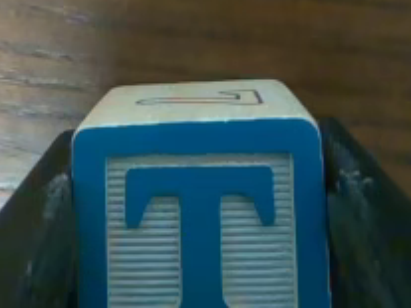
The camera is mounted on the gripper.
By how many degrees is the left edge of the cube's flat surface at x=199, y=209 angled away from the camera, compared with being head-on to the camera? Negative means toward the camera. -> 1
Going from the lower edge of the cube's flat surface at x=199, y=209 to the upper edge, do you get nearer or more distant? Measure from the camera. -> Nearer.
